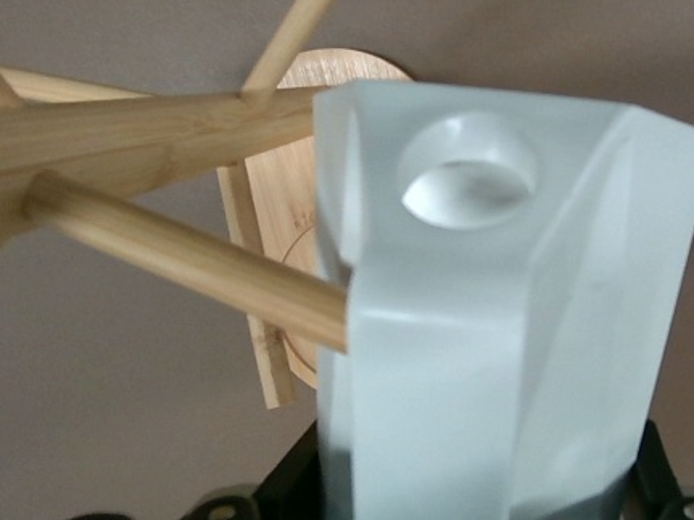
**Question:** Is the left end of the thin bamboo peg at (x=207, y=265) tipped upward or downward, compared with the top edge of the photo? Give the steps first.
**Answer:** Ends: left (x=29, y=188); right (x=353, y=329)
Result: upward

